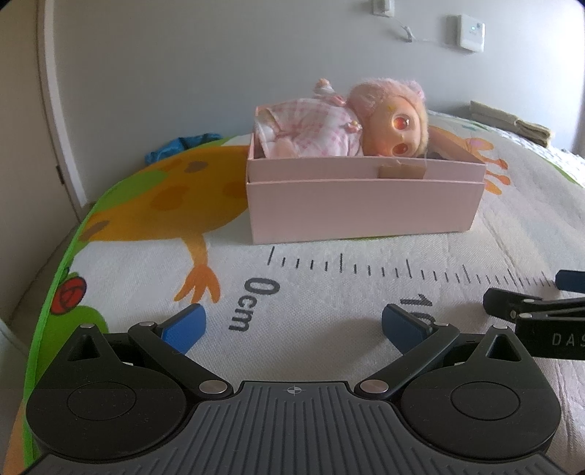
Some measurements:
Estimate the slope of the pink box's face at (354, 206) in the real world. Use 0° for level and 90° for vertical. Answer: 90°
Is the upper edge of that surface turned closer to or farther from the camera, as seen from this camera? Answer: closer to the camera
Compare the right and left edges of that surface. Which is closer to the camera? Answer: the left edge
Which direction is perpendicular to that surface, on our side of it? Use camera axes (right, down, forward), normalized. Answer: [0.08, 0.61, -0.79]
